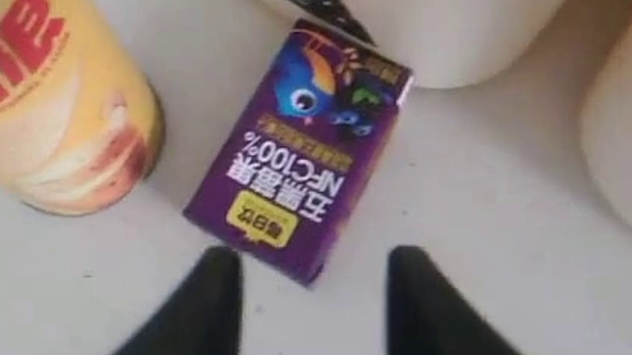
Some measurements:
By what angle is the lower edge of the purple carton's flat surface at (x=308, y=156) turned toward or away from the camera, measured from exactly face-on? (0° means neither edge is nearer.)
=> 16 deg toward
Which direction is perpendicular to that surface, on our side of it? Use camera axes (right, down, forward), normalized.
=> x=-0.07, y=-0.26, z=-0.96
